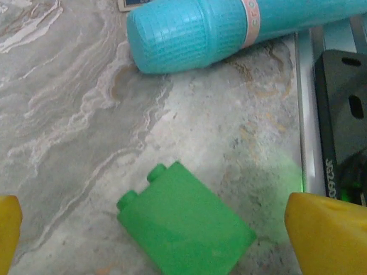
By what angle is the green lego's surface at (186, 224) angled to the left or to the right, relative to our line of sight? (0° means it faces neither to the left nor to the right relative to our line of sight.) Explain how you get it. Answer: Normal (right, down, forward): x=0.06, y=-0.44, z=-0.89
Result: right by 4 degrees
